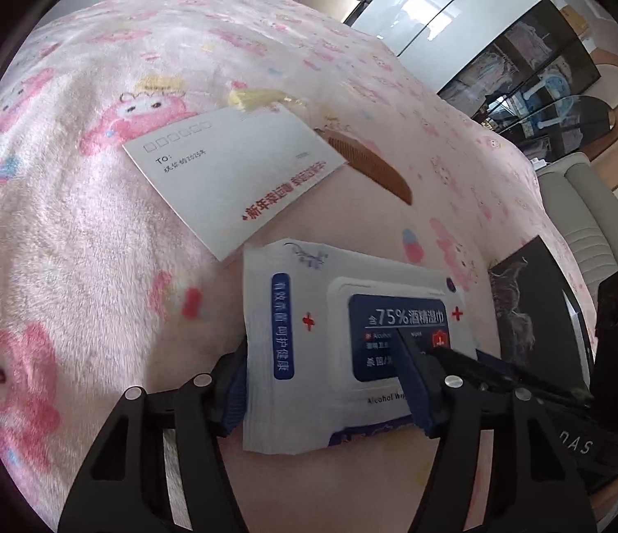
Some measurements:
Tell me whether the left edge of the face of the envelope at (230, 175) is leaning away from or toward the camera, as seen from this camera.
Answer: Toward the camera
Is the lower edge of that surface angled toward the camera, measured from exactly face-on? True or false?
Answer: True
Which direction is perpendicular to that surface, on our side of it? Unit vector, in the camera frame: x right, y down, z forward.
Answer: [0.53, -0.37, -0.77]
